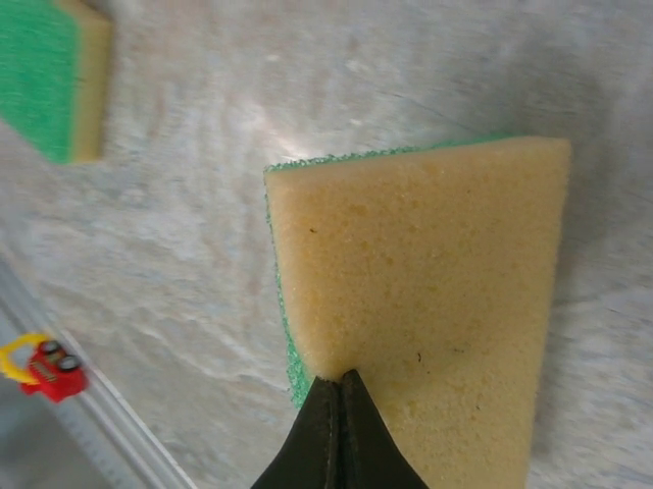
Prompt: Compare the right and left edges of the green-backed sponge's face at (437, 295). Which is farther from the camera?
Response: right

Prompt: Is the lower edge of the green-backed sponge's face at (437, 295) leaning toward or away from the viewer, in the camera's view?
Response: away

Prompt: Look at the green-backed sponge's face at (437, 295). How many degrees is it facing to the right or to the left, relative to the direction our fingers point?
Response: right by 24°

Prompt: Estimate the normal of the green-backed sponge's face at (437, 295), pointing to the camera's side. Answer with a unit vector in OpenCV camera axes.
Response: [0.38, 0.28, -0.88]

